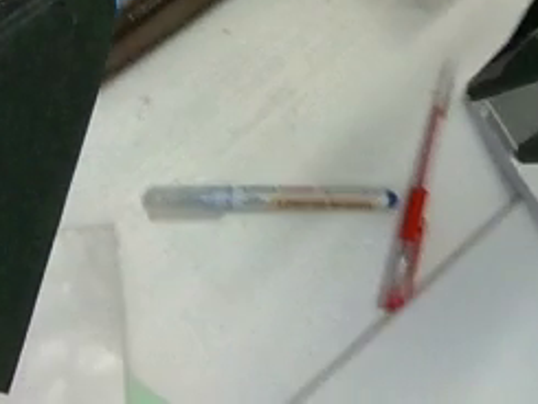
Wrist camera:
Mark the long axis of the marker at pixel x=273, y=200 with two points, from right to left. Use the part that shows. x=398, y=197 and x=143, y=201
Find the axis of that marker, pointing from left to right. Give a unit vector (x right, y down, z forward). [0.99, 0.01, 0.15]
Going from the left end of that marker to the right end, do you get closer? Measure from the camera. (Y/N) N
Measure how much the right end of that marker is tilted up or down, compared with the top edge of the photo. 1 degree up
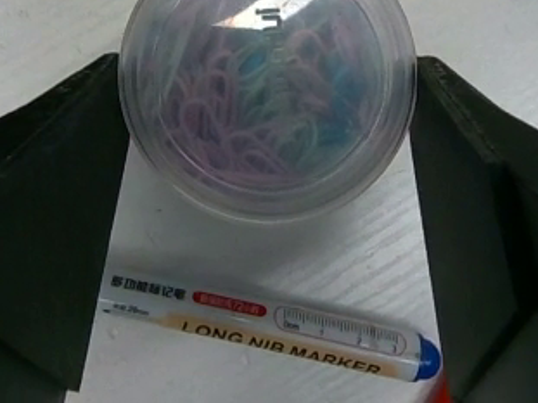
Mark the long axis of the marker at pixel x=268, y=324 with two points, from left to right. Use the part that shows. x=101, y=287 and x=440, y=361
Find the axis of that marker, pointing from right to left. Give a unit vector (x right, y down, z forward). [-0.96, -0.23, -0.15]
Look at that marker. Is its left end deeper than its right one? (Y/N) N
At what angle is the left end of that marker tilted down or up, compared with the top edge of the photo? 12 degrees up
